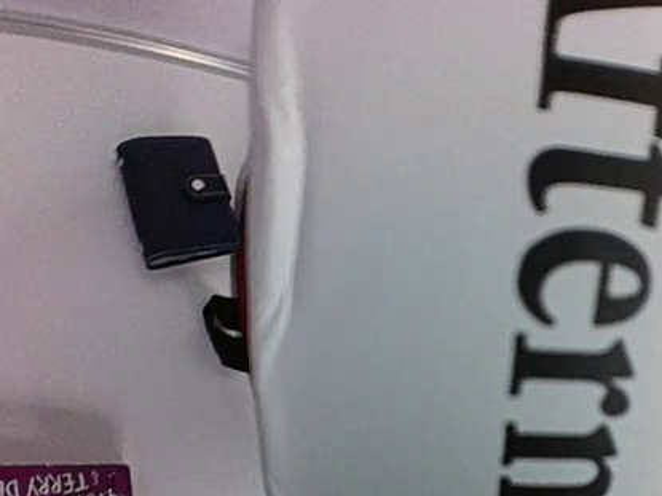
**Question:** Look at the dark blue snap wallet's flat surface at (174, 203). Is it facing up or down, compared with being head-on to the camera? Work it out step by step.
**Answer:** Normal (right, down, forward): x=0.47, y=-0.49, z=-0.74
Result: Up

